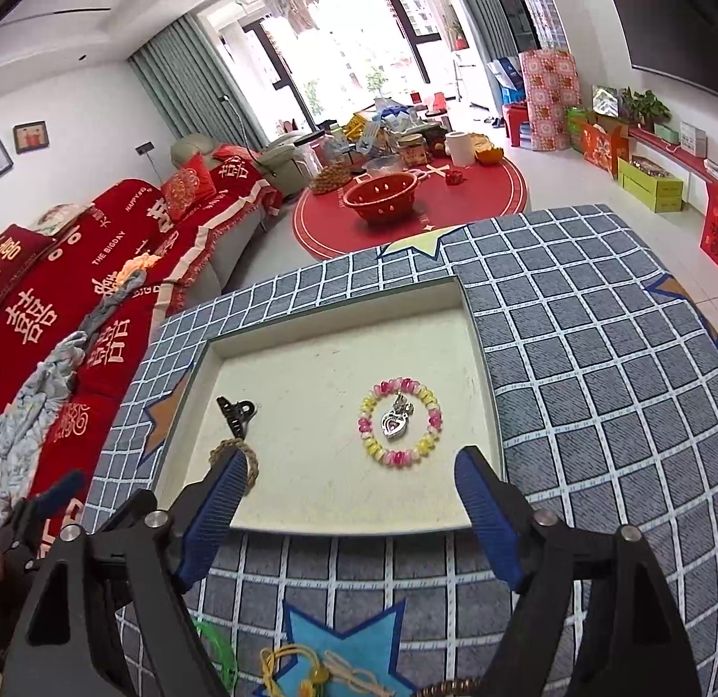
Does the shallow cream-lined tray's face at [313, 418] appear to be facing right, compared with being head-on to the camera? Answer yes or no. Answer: no
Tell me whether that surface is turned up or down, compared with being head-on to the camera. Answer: up
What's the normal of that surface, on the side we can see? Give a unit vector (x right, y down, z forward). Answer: (-0.33, -0.64, -0.69)
